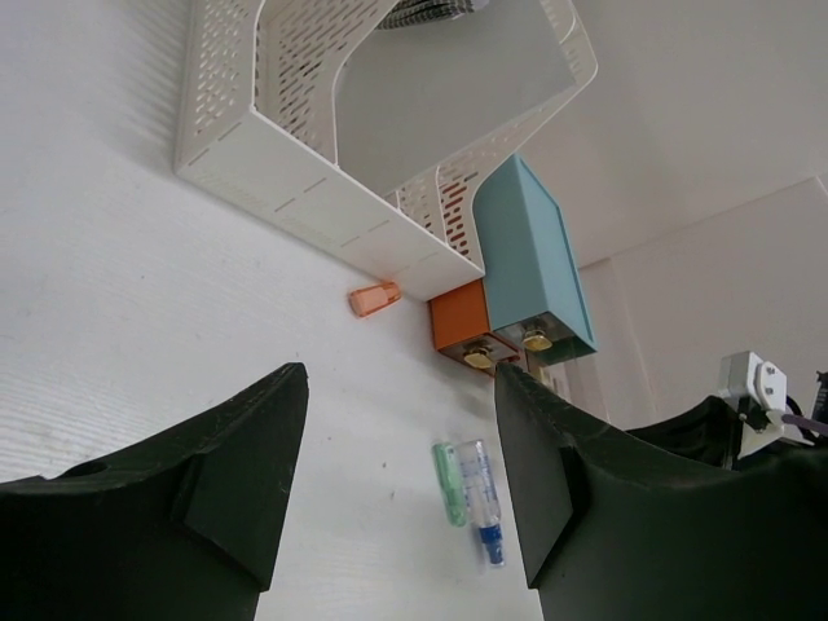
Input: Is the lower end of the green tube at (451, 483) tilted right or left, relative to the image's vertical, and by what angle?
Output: right by 12°
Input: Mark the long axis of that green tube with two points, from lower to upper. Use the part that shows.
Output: (460, 526) and (442, 442)
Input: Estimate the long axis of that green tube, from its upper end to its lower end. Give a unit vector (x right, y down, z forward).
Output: [0.21, 0.95, -0.22]
